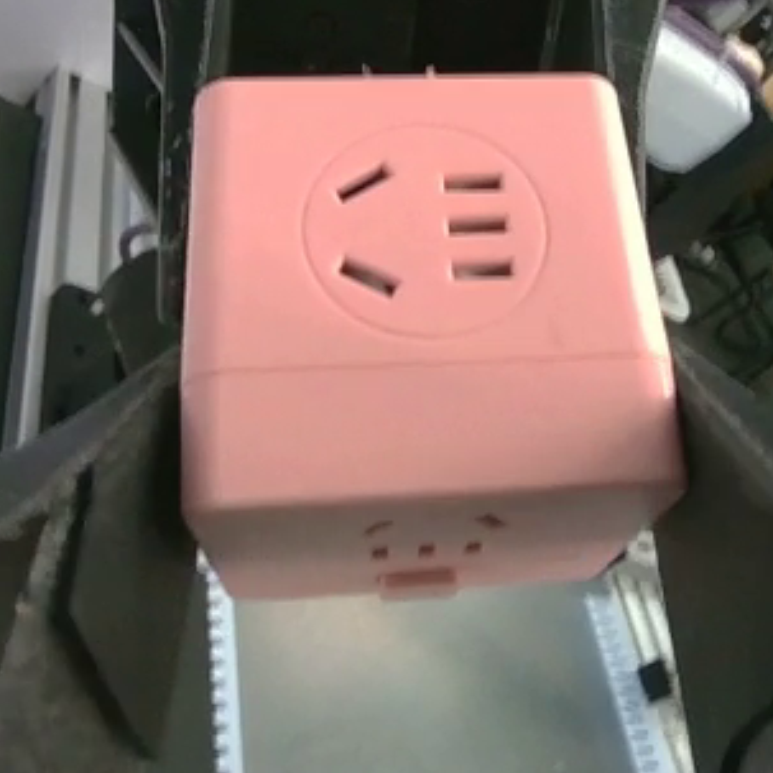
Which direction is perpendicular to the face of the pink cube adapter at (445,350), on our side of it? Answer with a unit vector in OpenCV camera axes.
(0.03, -0.35, -0.94)

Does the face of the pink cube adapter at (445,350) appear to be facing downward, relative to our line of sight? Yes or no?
no

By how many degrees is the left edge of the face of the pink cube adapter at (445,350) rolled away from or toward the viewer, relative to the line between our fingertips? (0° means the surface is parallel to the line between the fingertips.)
5 degrees toward

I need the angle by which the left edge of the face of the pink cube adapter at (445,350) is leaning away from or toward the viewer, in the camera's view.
5 degrees toward

